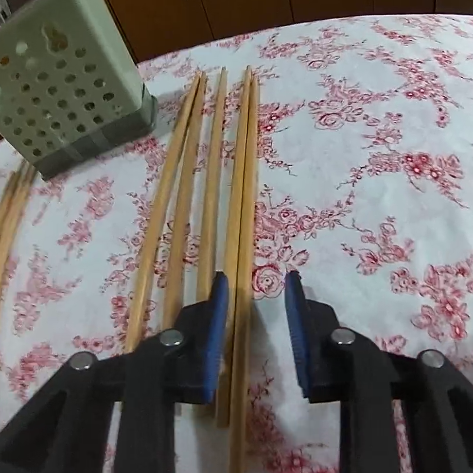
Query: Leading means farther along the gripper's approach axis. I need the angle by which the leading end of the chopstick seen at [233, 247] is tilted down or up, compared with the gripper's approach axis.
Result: 43 degrees up
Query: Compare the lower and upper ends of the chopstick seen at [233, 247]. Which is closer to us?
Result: the lower end
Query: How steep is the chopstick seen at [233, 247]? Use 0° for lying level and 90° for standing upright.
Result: 2 degrees
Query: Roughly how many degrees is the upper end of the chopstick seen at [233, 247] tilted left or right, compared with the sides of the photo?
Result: 4 degrees right
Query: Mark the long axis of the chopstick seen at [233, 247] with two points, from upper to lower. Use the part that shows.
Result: [247, 66] and [224, 427]
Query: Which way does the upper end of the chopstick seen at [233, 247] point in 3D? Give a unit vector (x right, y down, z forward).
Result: (0.06, -0.89, 0.45)
